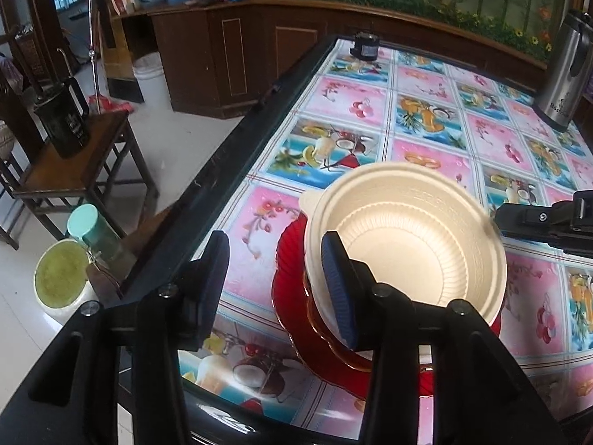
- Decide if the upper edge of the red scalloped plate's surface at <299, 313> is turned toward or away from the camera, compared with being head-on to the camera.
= away
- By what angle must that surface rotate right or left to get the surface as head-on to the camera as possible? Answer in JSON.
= {"turn": "left", "degrees": 2}
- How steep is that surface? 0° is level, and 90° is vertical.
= 6 degrees
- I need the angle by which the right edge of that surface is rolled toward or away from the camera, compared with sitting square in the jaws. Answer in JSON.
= {"direction": "toward", "degrees": 4}
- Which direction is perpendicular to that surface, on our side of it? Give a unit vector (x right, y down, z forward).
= [0.01, -0.48, -0.88]
